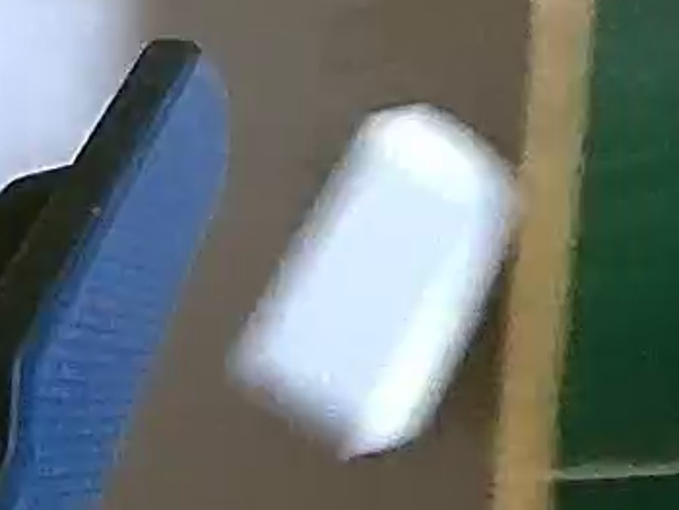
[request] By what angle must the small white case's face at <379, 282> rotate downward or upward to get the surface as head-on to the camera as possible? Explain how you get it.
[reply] Normal (right, down, forward): (-0.14, -0.03, -0.99)
Result: turn it 1 deg down
